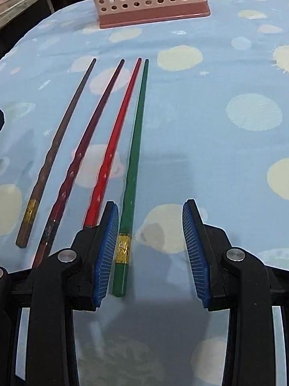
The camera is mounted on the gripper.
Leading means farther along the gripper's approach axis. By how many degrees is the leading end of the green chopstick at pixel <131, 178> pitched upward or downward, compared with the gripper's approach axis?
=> 36° upward.
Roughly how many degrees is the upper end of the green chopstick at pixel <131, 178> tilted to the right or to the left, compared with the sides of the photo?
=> 7° to the right.
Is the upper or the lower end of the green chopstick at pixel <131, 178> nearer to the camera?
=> The lower end.
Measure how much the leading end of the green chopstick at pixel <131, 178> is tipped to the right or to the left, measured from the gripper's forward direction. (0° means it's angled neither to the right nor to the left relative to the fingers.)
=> 4° to the right.
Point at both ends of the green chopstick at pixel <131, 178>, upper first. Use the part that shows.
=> <147, 59> and <118, 296>
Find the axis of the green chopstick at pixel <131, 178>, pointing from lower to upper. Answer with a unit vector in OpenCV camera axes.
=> x=0.07, y=-0.87, z=0.48
